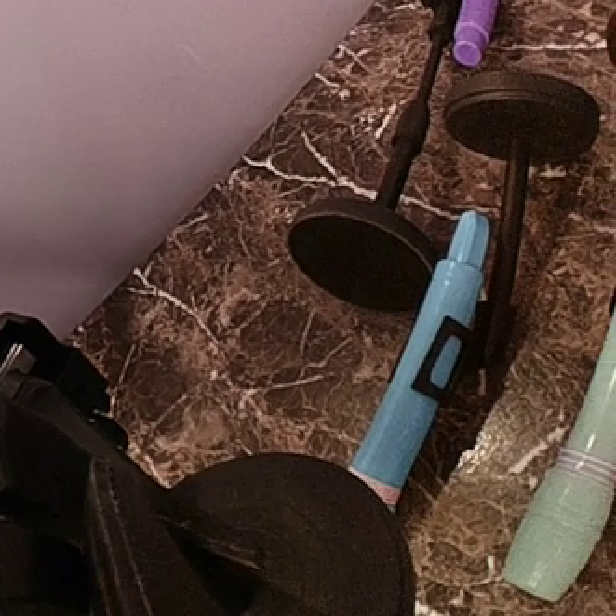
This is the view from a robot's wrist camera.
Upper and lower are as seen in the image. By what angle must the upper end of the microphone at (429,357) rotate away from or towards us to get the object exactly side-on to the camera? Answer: turn it towards us by 8 degrees
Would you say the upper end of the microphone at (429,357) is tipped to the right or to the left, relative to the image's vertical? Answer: to the right
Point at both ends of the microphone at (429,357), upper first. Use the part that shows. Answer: (478,213) and (366,496)
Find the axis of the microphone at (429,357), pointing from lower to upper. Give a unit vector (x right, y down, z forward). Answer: [0.39, -0.91, 0.13]
